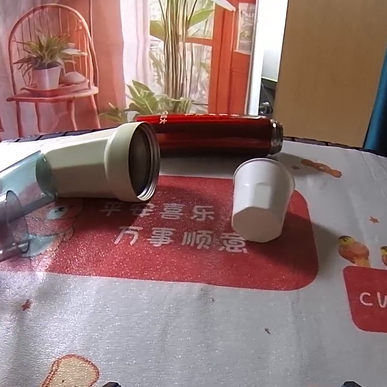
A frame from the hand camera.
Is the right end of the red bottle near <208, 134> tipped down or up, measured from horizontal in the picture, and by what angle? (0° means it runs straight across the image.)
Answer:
down by 2°
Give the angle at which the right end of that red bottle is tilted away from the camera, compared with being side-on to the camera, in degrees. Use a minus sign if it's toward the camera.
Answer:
0
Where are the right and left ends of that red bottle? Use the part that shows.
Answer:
<283, 140> and <133, 135>
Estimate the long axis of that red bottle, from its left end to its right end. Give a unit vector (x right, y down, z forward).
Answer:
x=1.00, y=0.03, z=-0.03
